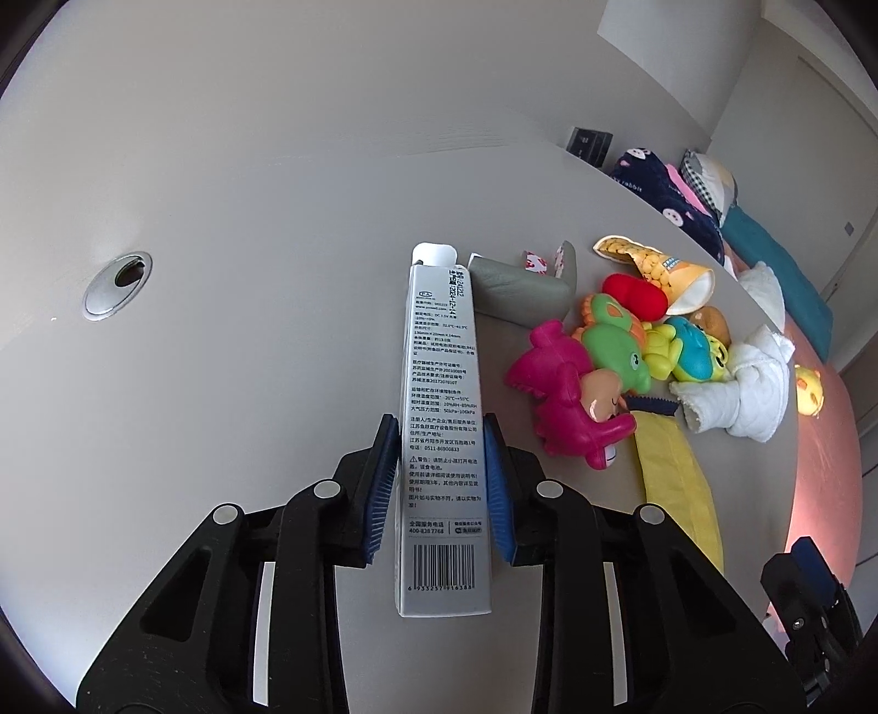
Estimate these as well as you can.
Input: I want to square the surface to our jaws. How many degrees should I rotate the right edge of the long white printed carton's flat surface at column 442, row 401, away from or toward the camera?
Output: Turn it toward the camera by 8 degrees.
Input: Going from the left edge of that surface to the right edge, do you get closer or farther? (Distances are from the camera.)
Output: Farther.
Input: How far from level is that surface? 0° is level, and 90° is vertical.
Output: 2 degrees.
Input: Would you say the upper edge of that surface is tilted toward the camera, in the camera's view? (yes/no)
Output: No.
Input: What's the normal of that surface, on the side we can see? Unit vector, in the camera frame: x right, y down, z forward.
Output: [0.14, -0.56, -0.82]
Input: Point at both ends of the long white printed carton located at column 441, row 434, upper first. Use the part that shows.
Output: column 443, row 247 and column 438, row 618
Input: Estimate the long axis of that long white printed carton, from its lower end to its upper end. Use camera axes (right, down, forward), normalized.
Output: [0.02, -0.82, 0.57]
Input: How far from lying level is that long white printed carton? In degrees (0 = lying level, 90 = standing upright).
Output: 0 degrees.
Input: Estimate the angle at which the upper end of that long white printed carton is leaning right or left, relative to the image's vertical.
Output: Right by 1 degree.
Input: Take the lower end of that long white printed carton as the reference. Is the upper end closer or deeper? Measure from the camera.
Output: Deeper.
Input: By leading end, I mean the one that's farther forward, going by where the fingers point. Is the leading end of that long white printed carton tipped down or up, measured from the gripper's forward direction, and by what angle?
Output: Up by 39 degrees.
